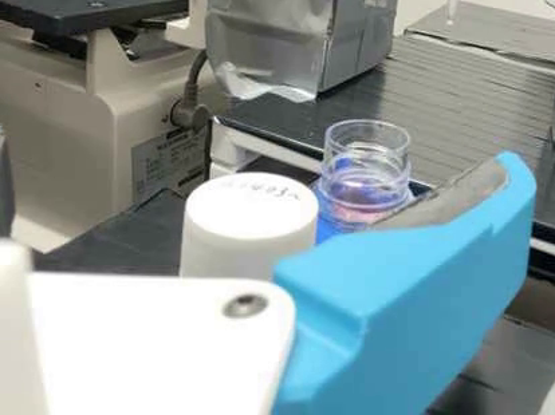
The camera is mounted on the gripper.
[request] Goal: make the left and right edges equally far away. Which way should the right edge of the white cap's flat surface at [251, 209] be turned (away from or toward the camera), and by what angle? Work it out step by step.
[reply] Normal (right, down, forward): (0.08, -0.81, -0.58)
Result: Turn it toward the camera by 6 degrees
